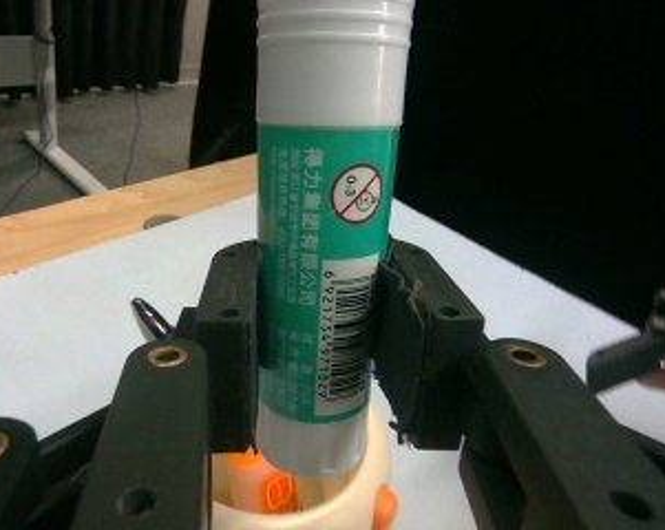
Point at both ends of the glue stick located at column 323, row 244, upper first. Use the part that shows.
column 341, row 0 and column 305, row 476

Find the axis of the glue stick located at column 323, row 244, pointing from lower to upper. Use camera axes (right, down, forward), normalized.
x=0.08, y=-0.96, z=-0.28

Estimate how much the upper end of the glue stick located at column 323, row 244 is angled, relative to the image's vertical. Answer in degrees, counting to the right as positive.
4

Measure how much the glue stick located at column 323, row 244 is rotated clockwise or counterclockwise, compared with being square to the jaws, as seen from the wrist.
2 degrees clockwise

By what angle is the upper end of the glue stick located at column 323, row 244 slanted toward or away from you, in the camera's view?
18 degrees toward me

